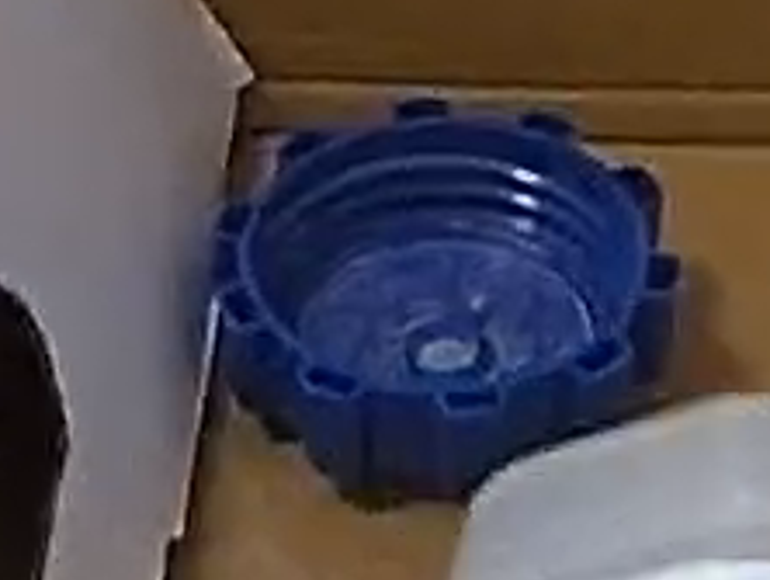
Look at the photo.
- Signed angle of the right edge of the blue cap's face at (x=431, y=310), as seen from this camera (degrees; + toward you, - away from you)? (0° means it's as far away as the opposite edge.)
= 4
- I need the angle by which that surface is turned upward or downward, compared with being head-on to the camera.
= Up by 38 degrees
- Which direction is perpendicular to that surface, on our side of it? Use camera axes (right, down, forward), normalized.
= (-0.07, -0.63, -0.78)
